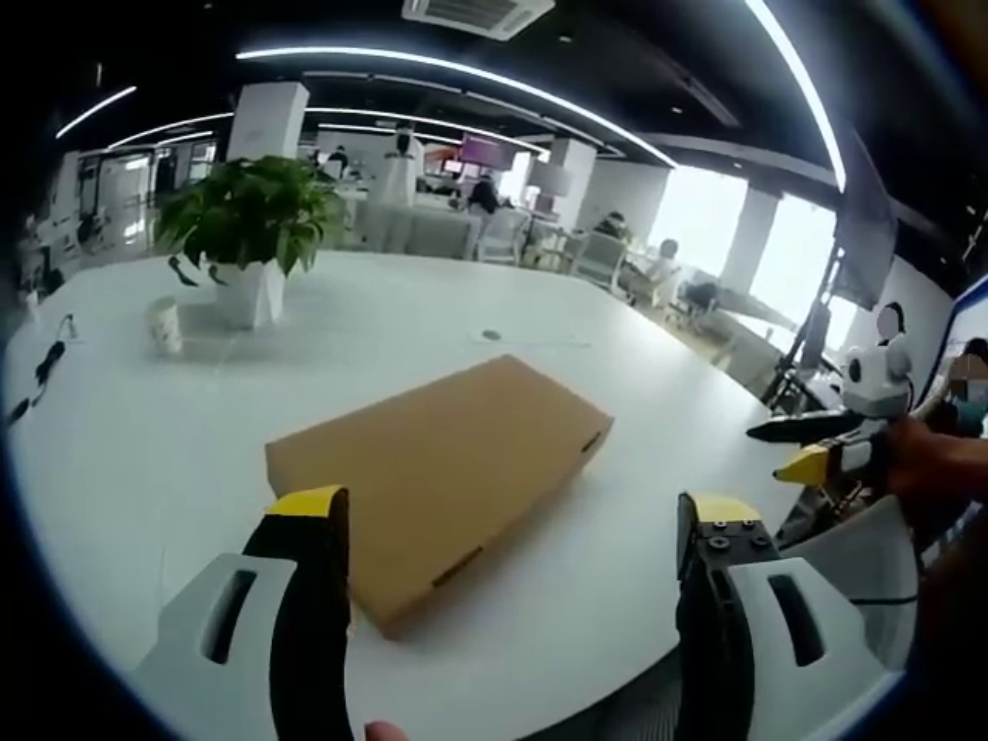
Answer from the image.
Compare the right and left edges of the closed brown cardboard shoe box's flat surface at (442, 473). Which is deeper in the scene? right
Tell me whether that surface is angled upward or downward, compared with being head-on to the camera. up
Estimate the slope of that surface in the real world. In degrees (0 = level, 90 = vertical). 0 degrees
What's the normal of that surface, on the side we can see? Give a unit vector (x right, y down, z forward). [0.23, -0.83, -0.51]
